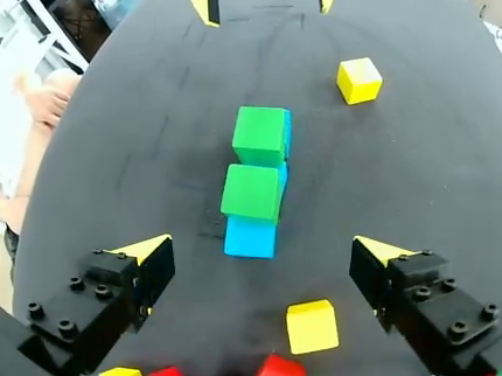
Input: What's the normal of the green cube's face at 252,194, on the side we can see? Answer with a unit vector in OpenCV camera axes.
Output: [-0.16, -0.29, -0.94]
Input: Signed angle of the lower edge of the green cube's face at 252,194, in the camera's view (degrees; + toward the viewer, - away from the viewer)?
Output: 16
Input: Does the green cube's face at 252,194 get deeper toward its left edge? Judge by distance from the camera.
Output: yes
